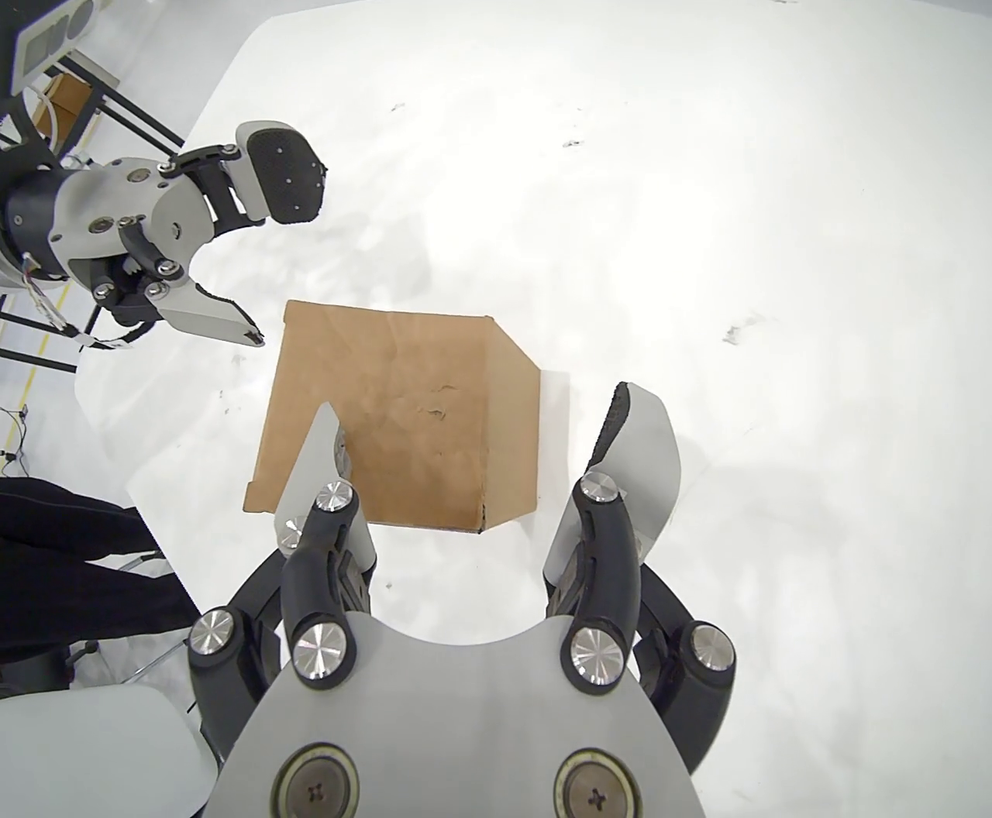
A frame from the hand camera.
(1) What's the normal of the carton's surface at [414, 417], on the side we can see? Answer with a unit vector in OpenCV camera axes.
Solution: [0.10, -0.12, -0.99]
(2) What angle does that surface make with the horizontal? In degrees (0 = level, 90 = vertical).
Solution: 27 deg
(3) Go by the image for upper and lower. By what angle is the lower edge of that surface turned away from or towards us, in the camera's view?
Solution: towards us by 6 deg
